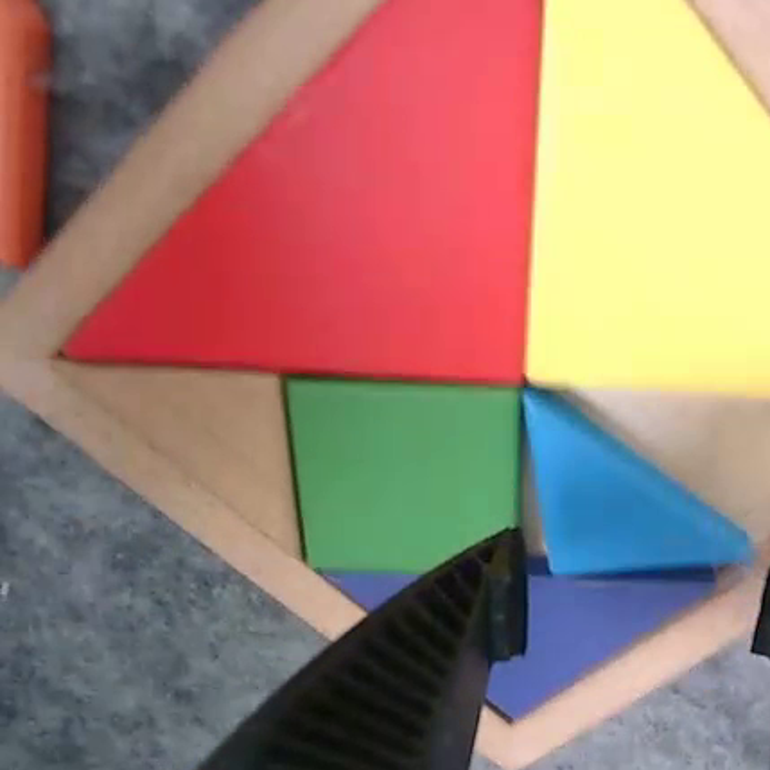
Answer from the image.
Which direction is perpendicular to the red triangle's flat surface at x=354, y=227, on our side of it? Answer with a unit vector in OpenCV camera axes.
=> x=-0.24, y=0.39, z=-0.89
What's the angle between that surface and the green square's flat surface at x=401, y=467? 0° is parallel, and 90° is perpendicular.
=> 1 degree.
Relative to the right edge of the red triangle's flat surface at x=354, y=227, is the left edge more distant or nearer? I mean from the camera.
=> More distant.
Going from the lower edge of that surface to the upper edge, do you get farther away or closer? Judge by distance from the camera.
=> Closer.
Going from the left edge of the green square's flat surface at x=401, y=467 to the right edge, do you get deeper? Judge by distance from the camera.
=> No.
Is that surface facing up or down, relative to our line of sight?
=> Down.
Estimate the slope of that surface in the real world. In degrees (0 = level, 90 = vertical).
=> 1 degree.
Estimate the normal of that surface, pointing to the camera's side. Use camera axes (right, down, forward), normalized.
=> x=-0.26, y=0.40, z=-0.88
